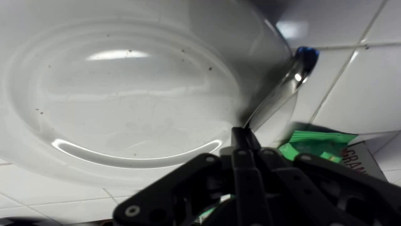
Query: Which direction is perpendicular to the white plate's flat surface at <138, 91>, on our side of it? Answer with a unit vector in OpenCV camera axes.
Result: [0.09, 0.77, -0.63]
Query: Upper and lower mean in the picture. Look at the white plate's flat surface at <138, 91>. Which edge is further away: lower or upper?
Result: Lower
